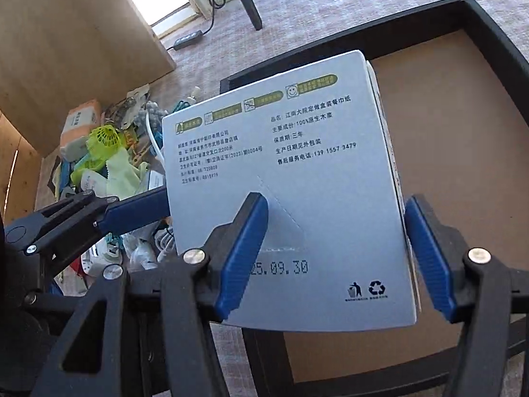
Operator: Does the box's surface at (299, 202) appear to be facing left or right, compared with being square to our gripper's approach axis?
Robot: Left.
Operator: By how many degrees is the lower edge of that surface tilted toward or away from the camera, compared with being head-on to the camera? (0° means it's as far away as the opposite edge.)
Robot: Away by 3 deg.
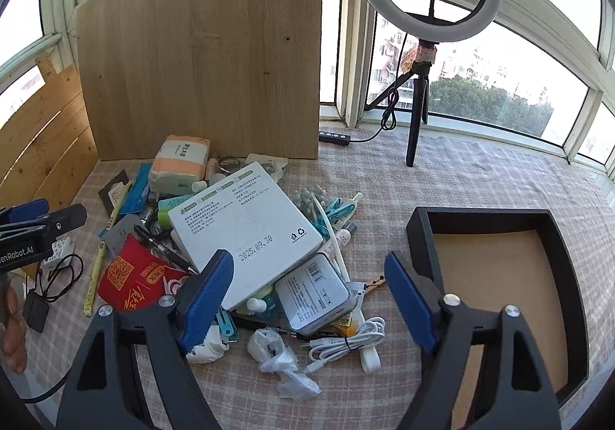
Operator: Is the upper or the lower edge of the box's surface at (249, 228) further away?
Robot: Upper.
